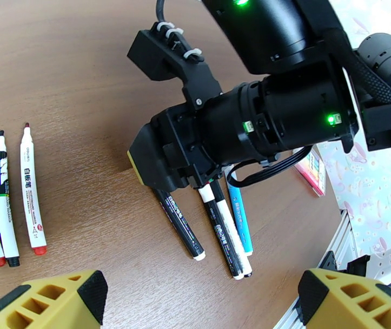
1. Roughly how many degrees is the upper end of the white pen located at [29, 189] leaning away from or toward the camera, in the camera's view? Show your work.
Ends: upper [27, 123]; lower [41, 255]
Axis, lower to upper (right, down, forward): (-0.26, -0.94, 0.21)
Result: 15 deg away from the camera
